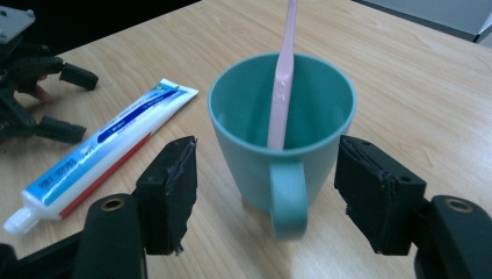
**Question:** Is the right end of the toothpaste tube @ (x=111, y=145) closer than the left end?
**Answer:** no

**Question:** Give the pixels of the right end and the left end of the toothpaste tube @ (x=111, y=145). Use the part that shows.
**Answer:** (x=186, y=79) and (x=10, y=233)

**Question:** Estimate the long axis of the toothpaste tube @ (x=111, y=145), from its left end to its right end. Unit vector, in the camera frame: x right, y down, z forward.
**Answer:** [0.46, -0.66, 0.59]

